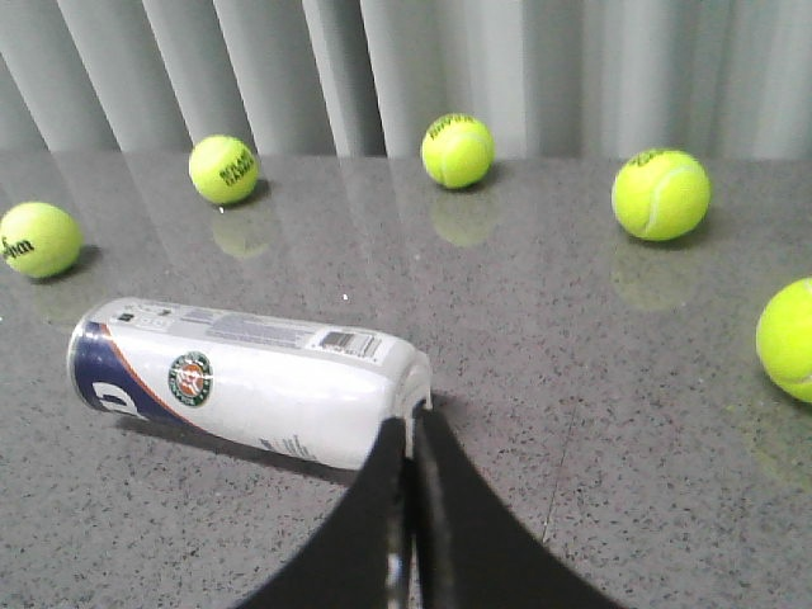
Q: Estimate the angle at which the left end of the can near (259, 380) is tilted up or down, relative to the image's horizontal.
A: Up by 11°
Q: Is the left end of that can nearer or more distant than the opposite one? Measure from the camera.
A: More distant
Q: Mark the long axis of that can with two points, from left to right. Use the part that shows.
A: (69, 343) and (428, 414)
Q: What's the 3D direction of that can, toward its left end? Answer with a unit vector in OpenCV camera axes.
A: [-0.91, -0.12, 0.39]
